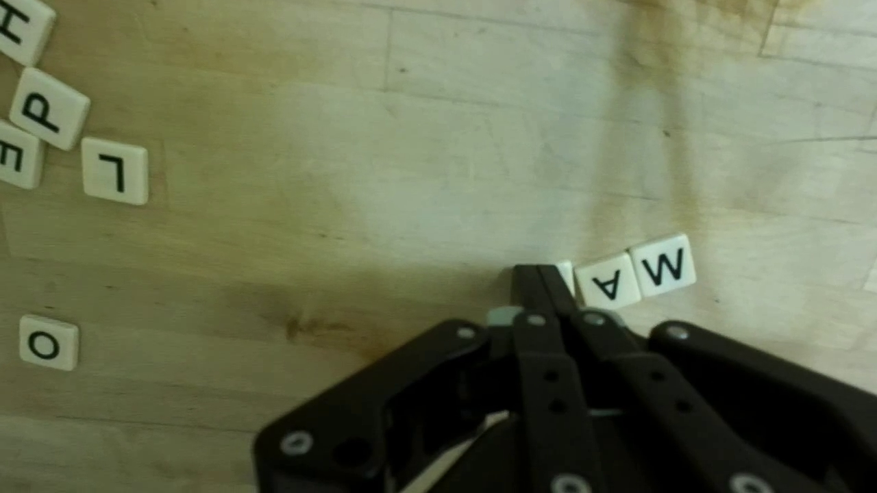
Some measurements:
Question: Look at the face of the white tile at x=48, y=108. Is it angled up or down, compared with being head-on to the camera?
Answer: Down

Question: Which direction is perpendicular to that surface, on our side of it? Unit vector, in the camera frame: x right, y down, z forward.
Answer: x=0.00, y=0.33, z=-0.94

